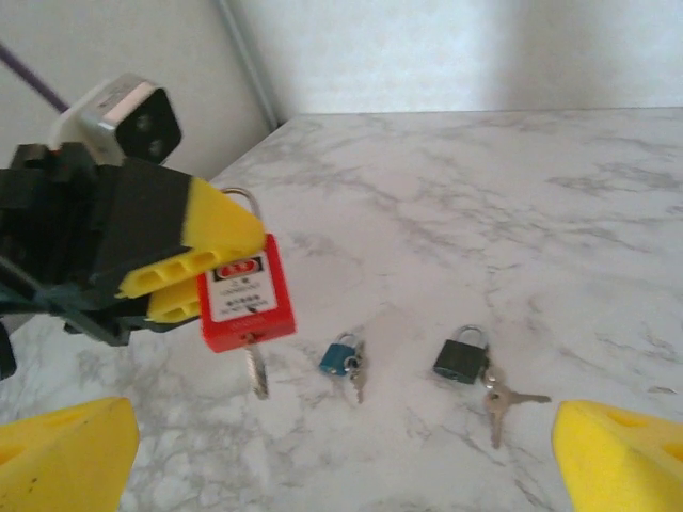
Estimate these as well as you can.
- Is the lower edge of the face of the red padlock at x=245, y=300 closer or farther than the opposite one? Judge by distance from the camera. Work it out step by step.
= Normal (right, down, forward): [0.01, -0.50, -0.86]
Result: Closer
